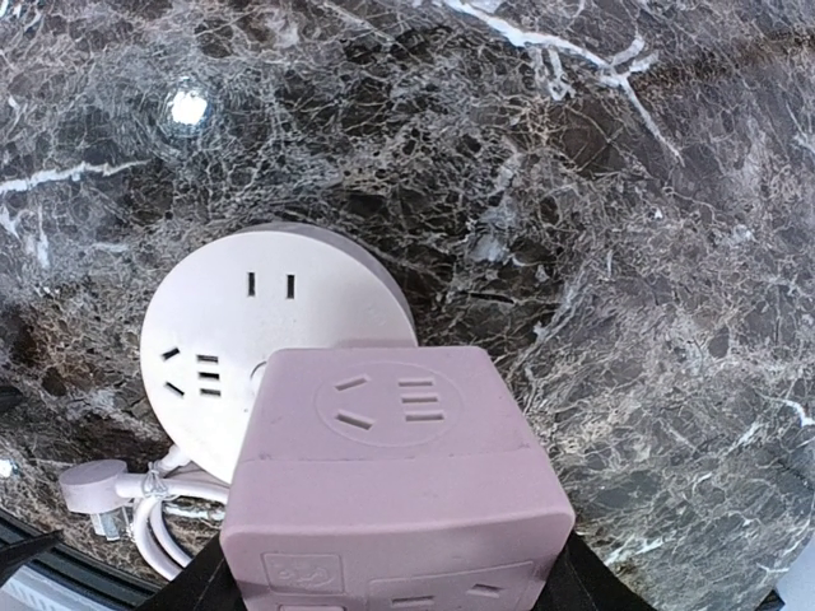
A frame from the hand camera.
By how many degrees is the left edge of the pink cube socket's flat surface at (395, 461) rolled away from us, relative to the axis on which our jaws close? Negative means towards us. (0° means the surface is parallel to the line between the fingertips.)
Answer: -4
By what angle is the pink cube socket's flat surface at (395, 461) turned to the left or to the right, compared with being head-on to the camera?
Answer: 5 degrees right
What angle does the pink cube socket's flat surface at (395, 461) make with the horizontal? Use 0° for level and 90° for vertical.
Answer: 82 degrees
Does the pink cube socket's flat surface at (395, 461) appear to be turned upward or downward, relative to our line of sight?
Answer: up
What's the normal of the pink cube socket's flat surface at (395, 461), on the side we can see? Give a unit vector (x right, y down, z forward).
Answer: x=0.07, y=-0.92, z=-0.39
